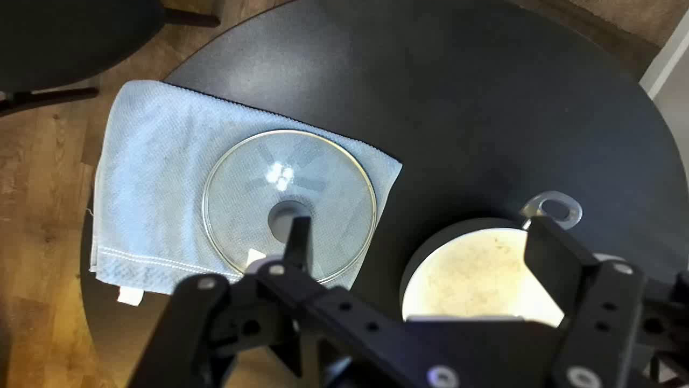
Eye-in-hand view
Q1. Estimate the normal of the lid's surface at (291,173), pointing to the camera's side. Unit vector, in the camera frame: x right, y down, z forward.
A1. (0.02, 0.36, -0.93)

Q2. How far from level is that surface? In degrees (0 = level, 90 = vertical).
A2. 1 degree.

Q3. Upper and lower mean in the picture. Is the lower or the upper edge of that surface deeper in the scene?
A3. Lower.

